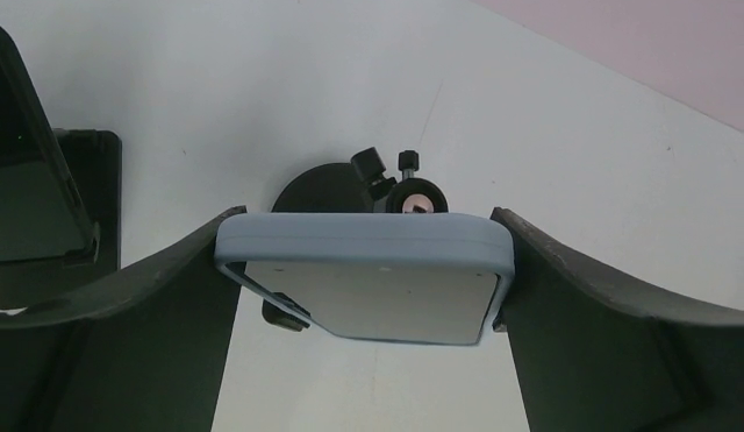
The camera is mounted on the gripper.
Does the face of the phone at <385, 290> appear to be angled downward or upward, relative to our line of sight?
Downward
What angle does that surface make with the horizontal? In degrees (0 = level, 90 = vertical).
78°
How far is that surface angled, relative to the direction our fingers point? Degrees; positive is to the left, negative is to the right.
4
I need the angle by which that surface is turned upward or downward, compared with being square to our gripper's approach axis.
Downward by 11°
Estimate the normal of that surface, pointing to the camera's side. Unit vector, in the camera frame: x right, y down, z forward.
(-0.07, 0.93, -0.36)
